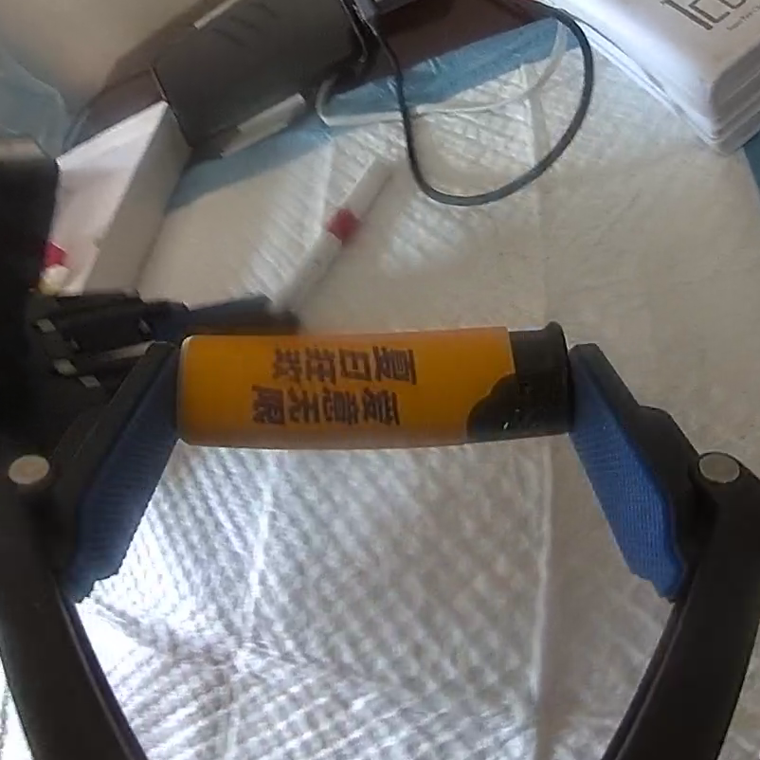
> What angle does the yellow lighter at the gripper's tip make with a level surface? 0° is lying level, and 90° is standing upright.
31°.
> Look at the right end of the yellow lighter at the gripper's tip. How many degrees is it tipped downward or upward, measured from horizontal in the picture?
2° up.
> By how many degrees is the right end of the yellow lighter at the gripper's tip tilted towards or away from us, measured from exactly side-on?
2° towards.
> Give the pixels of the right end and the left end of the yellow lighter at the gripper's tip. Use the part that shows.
[569, 379] and [178, 393]
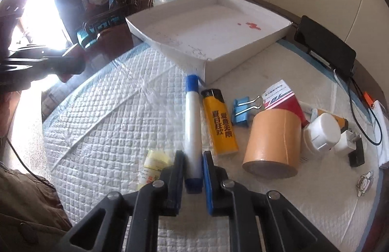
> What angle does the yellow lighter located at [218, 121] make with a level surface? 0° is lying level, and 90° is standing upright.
0°.
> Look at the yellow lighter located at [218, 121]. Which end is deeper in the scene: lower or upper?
Upper.
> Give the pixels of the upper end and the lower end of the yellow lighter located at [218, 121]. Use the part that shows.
[209, 88] and [227, 154]
